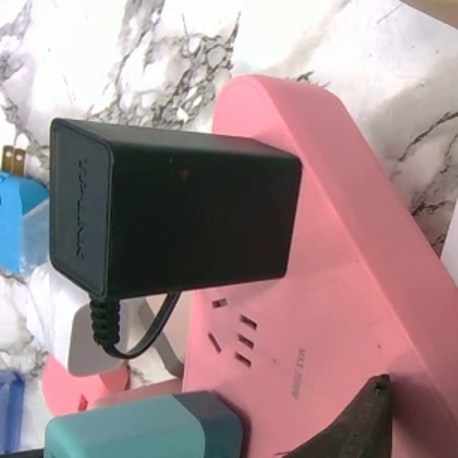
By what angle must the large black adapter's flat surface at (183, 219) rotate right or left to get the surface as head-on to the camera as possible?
turn it 31° left
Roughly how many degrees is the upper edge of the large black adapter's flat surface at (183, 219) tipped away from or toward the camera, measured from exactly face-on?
16° toward
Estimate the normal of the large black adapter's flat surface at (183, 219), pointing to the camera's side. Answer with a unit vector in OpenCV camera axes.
(0.55, 0.25, -0.80)
